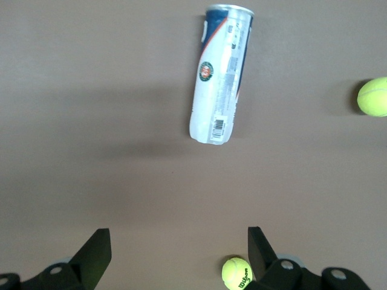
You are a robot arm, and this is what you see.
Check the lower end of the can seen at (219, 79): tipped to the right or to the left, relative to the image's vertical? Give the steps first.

Ends: lower (209, 144); upper (231, 4)
Result: left

